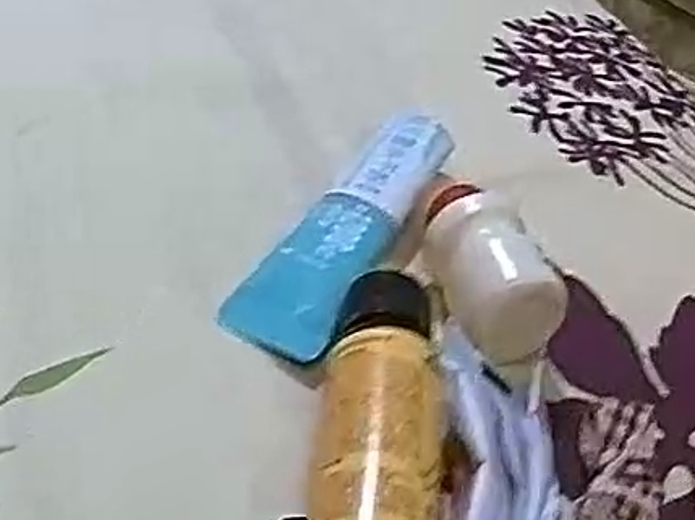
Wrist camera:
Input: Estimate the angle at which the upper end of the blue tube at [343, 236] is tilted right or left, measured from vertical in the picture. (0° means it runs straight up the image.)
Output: 37 degrees right.
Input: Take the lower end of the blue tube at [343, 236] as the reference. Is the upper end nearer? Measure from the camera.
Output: No.
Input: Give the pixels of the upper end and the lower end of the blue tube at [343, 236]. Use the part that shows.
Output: [430, 116] and [252, 353]
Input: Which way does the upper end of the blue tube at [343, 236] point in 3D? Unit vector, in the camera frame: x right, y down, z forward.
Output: [0.43, -0.57, 0.70]
